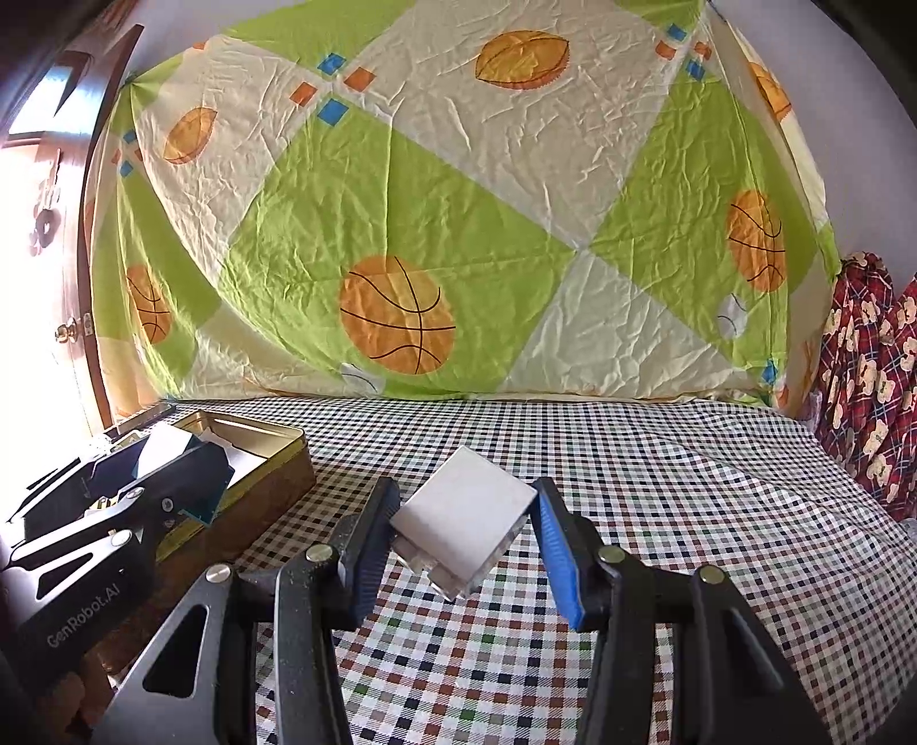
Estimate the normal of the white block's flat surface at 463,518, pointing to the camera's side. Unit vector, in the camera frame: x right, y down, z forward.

x=-0.06, y=-0.69, z=-0.72

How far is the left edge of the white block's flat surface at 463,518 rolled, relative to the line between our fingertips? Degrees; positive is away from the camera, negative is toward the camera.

3

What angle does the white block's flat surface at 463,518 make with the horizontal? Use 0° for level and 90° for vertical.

30 degrees

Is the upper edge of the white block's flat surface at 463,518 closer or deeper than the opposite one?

deeper

